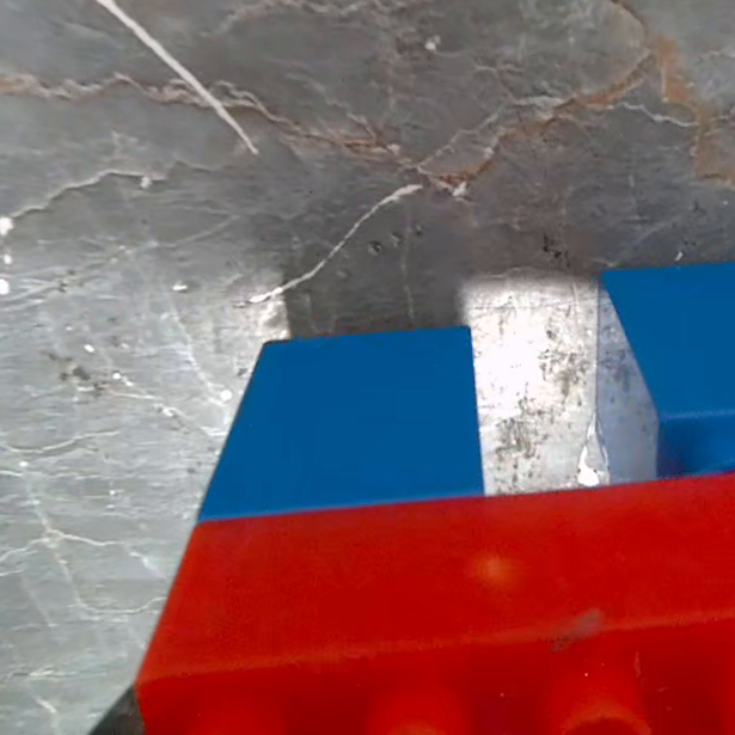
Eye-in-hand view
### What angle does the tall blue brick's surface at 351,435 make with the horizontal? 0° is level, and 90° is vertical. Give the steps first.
Normal (right, down, forward): (-0.06, -0.88, -0.47)
Up: (-0.07, 0.53, -0.85)
Result: 87 deg.

